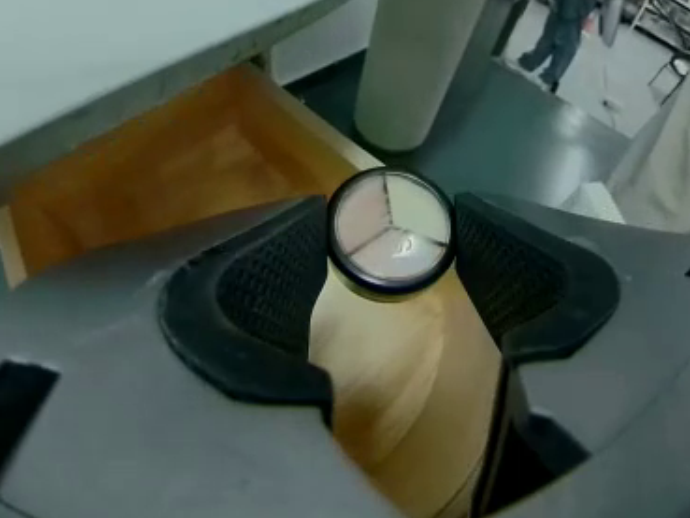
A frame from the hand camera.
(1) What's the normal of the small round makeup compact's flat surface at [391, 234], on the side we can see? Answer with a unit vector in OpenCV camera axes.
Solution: [-0.02, -0.05, -1.00]
